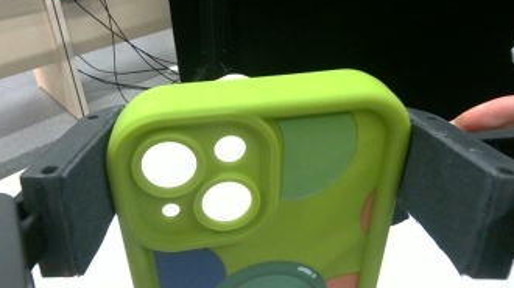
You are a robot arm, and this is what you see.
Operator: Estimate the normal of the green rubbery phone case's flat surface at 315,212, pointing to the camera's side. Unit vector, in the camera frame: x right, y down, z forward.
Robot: (0.18, 0.43, -0.88)
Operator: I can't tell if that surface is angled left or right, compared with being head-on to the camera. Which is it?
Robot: Right.
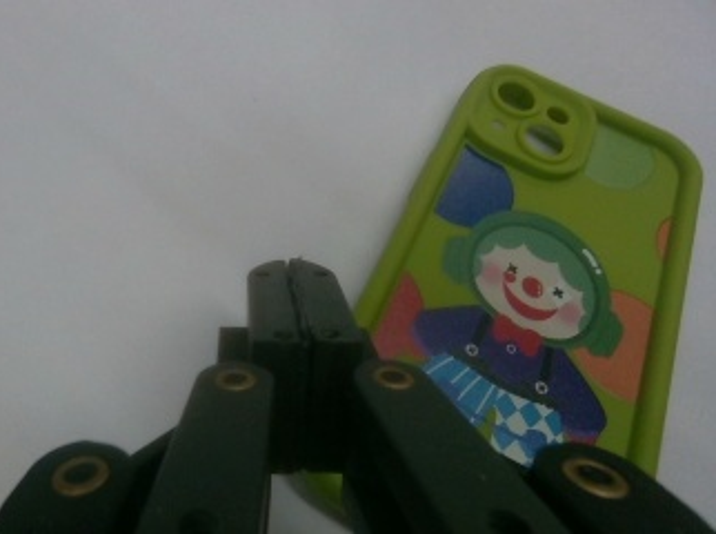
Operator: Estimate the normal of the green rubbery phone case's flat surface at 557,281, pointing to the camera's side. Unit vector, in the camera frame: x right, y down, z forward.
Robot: (0.28, -0.43, -0.86)
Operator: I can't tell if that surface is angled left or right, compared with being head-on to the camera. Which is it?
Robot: Right.
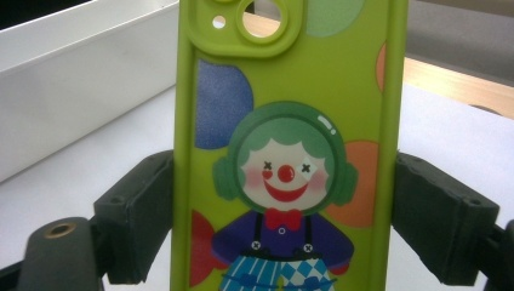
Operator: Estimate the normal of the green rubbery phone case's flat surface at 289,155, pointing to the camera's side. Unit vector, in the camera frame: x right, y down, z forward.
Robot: (-0.03, 0.05, -1.00)
